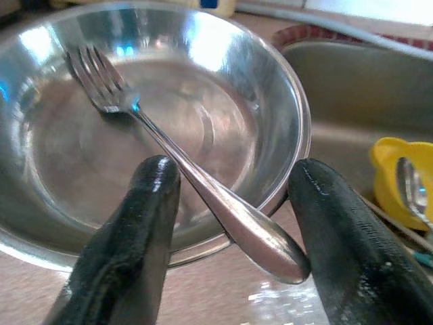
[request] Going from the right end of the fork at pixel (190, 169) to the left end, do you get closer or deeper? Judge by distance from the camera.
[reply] deeper
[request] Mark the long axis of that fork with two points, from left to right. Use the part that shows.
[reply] (70, 49) and (302, 281)
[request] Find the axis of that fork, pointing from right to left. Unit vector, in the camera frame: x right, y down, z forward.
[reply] x=-0.59, y=-0.51, z=0.63
